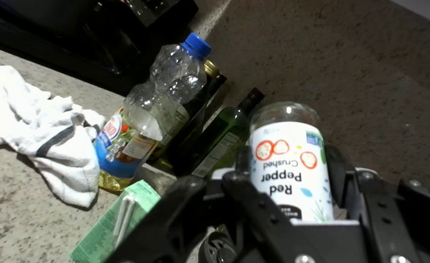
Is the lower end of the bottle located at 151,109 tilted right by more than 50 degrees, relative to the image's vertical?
no
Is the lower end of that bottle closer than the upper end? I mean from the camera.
no
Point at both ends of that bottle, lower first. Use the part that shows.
96,184 and 201,39
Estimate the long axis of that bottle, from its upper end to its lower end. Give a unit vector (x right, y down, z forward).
[-0.59, 0.80, 0.11]
